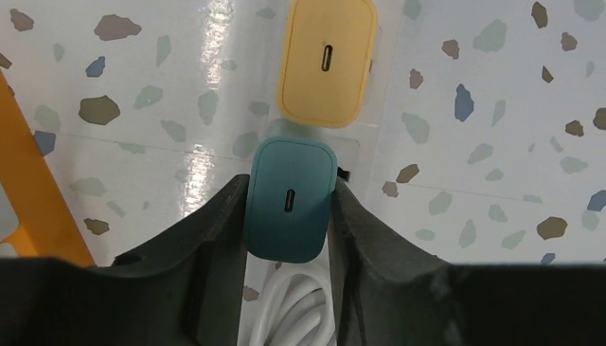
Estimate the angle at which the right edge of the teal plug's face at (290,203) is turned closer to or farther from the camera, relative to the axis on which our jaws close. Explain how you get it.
Normal (right, down, forward): [0.03, 0.23, -0.97]
Line between the fingertips: [1.00, 0.00, 0.00]
Result: 2° farther

